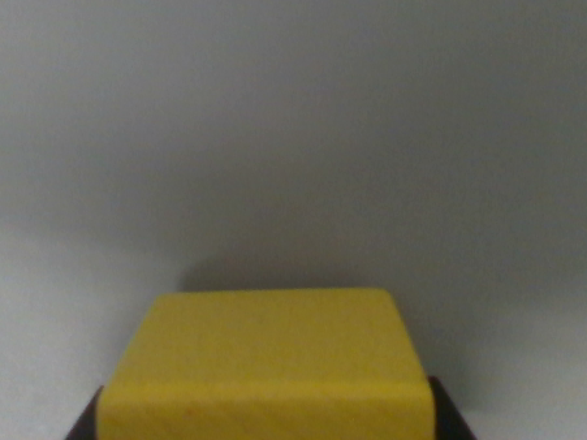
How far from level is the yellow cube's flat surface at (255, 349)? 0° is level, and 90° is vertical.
87 degrees
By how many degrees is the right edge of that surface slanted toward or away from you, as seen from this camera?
toward me by 2 degrees
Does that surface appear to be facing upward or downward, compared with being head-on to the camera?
upward
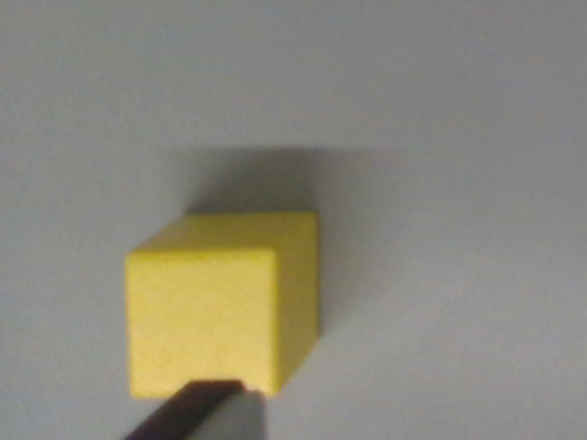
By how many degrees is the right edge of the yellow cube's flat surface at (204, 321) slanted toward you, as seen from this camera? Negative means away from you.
19
